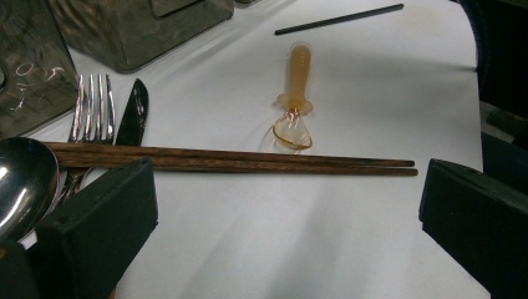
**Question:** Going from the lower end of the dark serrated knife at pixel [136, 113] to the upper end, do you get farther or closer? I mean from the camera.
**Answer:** Farther

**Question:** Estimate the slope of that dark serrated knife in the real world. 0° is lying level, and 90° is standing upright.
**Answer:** 1 degree

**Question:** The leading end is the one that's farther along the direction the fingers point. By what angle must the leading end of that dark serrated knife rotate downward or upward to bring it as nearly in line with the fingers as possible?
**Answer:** Turn it downward by 32 degrees

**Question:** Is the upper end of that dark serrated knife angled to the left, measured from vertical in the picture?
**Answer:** No

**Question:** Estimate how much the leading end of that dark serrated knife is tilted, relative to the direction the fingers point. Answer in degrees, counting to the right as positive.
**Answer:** -10

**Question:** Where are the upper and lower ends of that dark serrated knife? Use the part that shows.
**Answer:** [143, 80] and [128, 147]

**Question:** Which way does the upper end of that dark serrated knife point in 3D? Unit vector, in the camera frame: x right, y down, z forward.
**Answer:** (-0.15, -0.76, 0.64)

